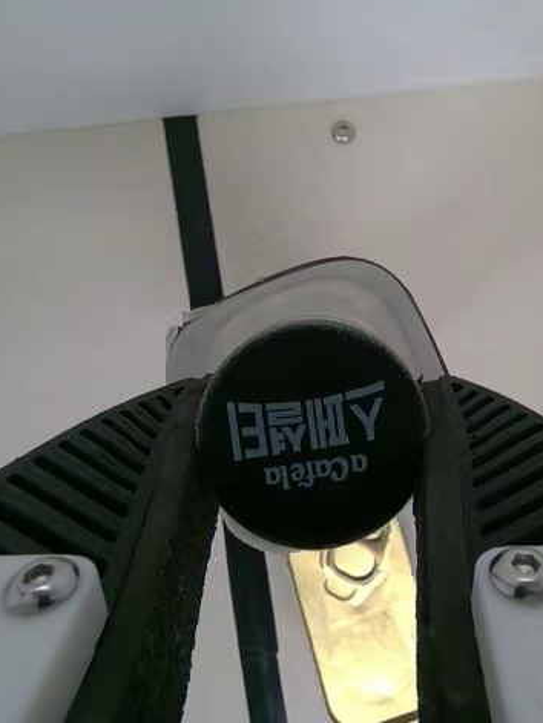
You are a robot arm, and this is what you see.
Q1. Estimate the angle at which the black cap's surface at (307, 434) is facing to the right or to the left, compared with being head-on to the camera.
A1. Left by 1 deg

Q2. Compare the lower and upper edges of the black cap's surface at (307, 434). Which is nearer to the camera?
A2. Upper

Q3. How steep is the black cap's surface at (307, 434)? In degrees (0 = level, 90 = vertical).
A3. 12 deg

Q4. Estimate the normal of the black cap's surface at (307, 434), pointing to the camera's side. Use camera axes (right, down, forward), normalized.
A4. x=-0.08, y=0.12, z=-0.99

